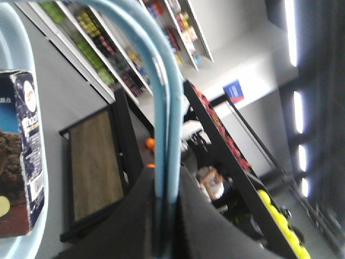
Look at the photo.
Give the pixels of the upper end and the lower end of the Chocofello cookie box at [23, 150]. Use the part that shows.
[21, 70] and [25, 234]
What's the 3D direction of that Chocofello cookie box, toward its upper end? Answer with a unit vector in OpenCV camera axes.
(0.06, -0.98, -0.18)
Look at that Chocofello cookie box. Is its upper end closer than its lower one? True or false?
true
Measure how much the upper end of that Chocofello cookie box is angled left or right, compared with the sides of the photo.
1 degree left
